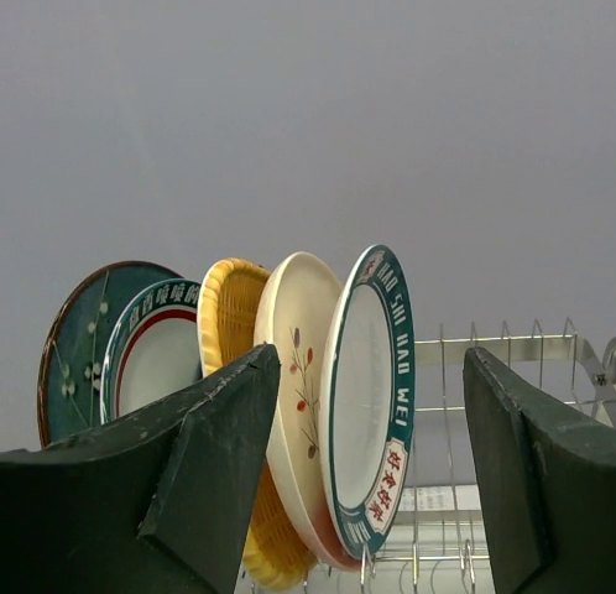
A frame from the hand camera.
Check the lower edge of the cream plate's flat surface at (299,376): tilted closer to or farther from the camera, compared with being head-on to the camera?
Closer to the camera
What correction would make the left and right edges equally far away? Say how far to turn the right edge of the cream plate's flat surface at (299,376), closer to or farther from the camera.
Turn it 68° closer to the camera
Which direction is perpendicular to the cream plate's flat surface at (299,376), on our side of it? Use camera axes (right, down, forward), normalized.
(0.92, -0.22, -0.33)
